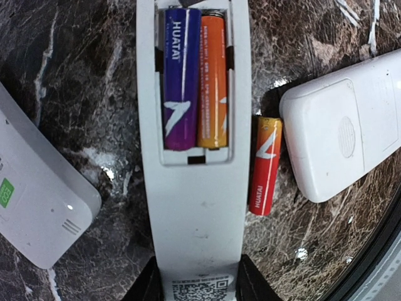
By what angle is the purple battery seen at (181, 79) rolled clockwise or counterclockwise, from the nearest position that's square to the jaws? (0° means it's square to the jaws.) 2° clockwise
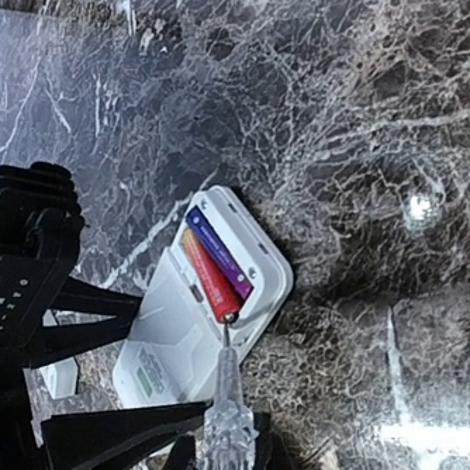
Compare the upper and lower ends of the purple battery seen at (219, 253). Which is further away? upper
